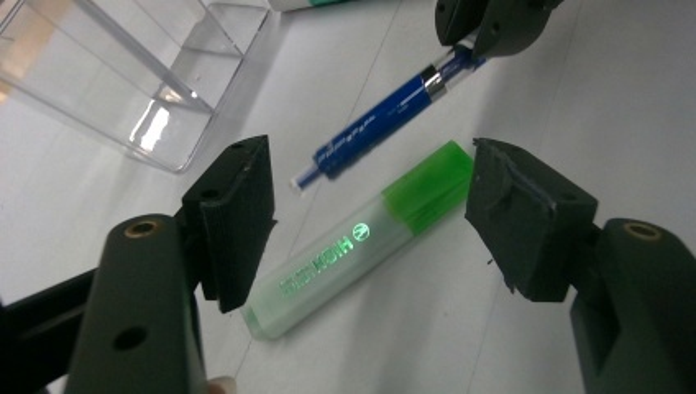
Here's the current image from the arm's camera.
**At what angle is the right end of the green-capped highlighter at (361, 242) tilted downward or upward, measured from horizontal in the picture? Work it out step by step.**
Ends: right (471, 159); left (247, 327)
Result: upward by 37°

